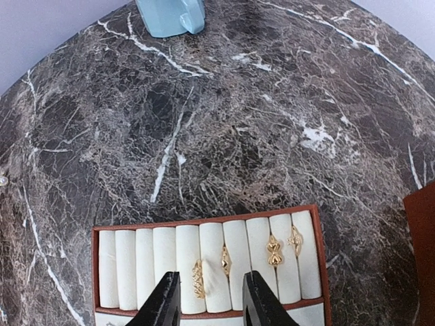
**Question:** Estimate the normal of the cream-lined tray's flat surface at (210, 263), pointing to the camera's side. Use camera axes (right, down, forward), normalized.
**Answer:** (-0.14, -0.39, -0.91)

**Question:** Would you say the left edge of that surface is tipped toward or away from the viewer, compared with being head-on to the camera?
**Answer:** away from the viewer

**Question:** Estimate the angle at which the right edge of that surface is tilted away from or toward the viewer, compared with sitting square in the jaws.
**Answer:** 9 degrees toward the viewer

